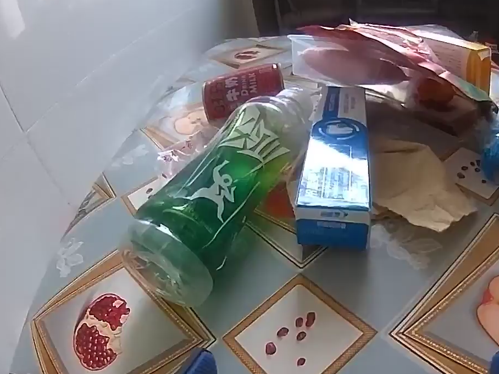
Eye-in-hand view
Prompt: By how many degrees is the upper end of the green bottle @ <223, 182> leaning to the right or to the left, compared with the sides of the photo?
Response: 38 degrees right

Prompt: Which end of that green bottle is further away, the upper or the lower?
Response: Upper

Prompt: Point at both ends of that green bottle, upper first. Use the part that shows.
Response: <308, 86> and <149, 287>

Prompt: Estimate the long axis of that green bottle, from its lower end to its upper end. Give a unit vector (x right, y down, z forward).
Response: [0.46, -0.64, 0.62]

